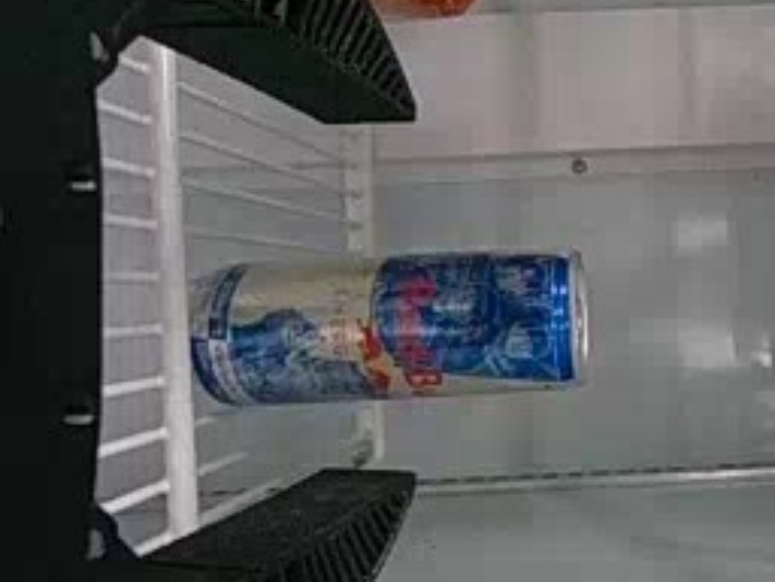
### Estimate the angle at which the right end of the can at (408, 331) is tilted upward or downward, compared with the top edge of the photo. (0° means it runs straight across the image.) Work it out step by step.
Ends: right (586, 317); left (194, 348)
Result: up by 5°

